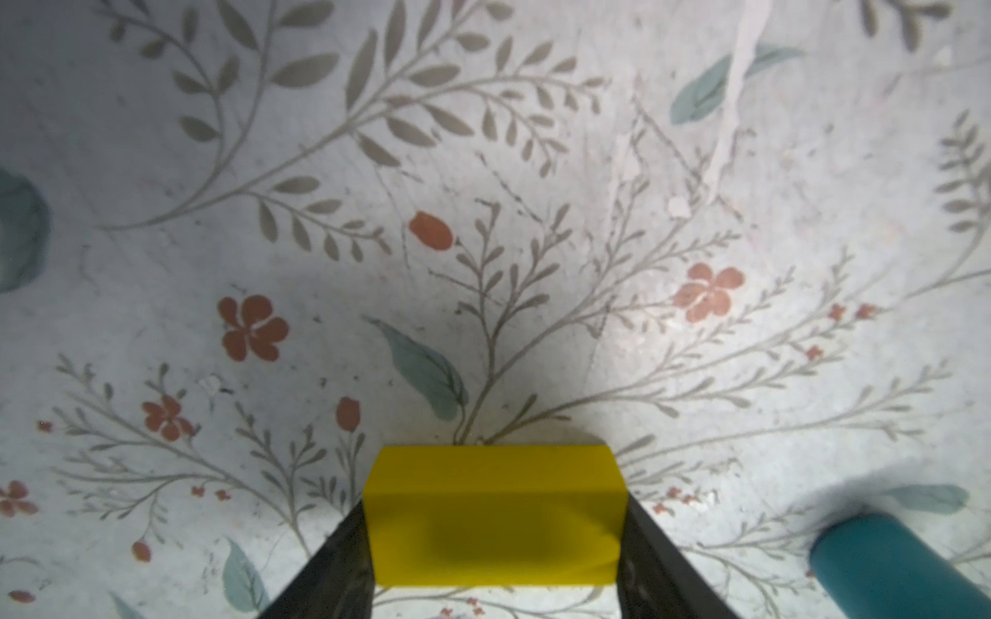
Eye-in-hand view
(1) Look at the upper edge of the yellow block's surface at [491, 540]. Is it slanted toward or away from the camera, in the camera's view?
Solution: toward
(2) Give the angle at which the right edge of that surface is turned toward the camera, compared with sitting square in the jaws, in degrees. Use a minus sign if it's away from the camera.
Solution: 0
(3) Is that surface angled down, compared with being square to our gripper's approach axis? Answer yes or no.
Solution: no
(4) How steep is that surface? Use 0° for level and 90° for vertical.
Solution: 6 deg
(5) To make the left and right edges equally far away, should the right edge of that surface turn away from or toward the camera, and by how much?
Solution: 0 deg
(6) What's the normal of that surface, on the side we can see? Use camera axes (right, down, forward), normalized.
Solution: (0.01, 0.26, -0.97)
